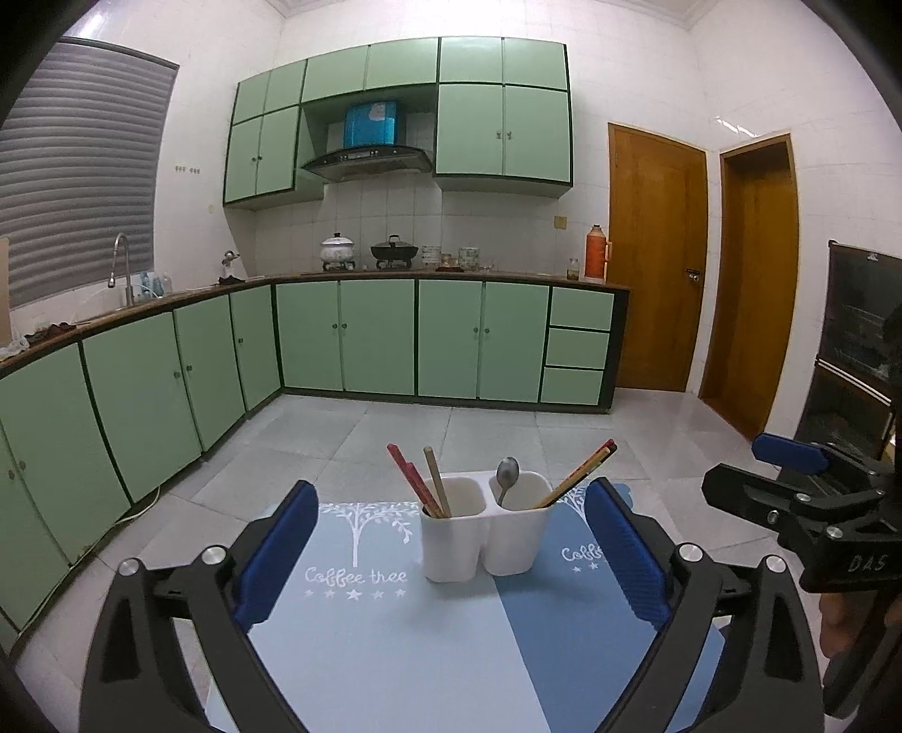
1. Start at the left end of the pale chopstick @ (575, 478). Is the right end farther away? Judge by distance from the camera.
No.
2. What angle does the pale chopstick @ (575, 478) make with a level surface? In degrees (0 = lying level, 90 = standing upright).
61 degrees.
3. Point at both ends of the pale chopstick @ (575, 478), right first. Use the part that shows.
(614, 441) and (534, 513)
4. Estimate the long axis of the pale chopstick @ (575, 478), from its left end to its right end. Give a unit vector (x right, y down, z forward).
(0.44, -0.73, -0.51)
